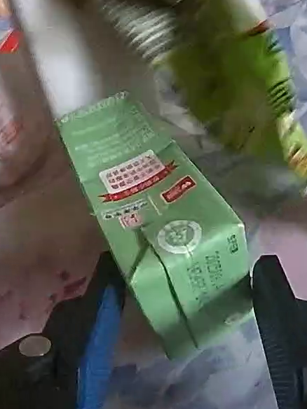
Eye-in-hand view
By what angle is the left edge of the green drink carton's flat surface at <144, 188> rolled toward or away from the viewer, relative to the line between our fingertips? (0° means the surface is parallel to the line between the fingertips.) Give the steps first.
Normal (right, down, forward): (-0.24, -0.65, -0.72)
Line between the fingertips: (1.00, 0.01, -0.07)
Result: 11° away
